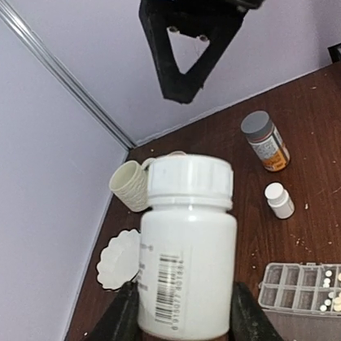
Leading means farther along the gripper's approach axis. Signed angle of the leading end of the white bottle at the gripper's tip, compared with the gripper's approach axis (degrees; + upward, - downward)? 47
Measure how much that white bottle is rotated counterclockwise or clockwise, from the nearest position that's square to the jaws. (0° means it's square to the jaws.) 4° clockwise
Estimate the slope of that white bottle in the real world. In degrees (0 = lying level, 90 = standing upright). 24°
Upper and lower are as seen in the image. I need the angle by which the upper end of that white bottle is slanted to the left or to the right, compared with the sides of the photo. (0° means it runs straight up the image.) 3° to the right
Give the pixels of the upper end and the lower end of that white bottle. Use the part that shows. (192,155) and (181,340)
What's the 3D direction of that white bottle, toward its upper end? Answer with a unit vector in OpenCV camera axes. (0.07, -0.96, 0.26)
